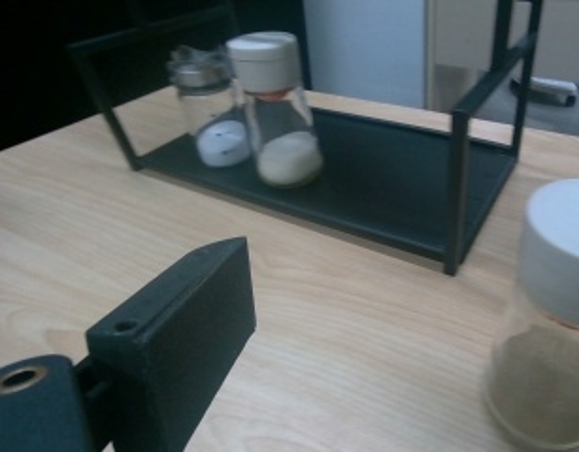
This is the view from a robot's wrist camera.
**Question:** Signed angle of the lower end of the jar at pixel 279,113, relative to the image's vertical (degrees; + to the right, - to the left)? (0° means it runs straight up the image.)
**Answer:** 16

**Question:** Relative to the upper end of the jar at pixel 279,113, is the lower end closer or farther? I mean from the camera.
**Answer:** Farther.

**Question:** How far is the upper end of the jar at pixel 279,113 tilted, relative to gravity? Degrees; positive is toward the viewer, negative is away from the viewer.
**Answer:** -3

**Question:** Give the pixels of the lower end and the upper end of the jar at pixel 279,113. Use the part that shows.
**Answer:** 299,185 and 256,32

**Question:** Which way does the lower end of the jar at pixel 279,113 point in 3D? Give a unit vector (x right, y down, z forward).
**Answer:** x=0.25, y=0.81, z=0.53

